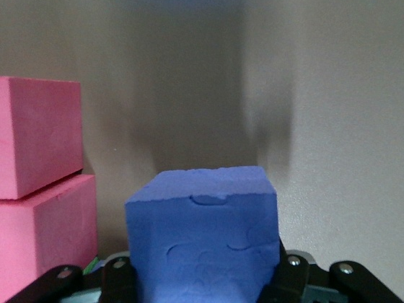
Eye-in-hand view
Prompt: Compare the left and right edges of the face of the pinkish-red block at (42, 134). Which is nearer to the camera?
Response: Left

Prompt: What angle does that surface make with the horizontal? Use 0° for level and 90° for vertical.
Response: 89°

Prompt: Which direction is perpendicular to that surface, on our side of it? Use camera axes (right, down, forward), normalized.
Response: [0.99, 0.00, -0.11]

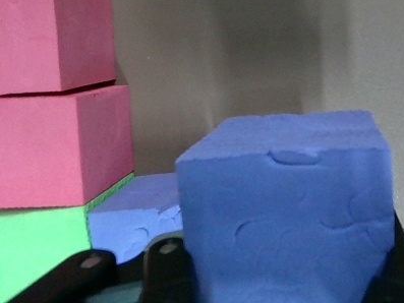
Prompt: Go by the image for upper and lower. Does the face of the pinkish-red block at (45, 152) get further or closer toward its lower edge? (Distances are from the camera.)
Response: Further

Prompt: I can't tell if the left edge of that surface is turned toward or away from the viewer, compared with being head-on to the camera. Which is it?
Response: Away

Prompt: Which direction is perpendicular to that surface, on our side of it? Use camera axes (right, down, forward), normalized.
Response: [-0.23, 0.27, -0.93]

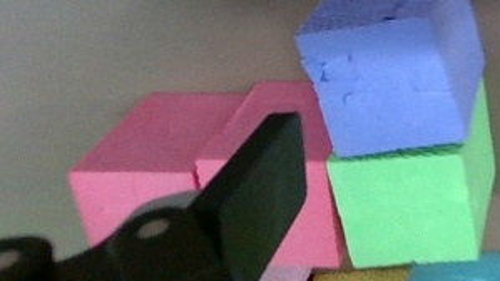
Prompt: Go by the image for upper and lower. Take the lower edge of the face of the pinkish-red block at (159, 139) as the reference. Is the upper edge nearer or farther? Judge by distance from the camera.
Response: Farther

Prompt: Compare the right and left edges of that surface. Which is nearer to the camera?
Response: Right

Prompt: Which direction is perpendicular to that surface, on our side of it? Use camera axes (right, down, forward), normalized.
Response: [-0.23, -0.80, -0.55]

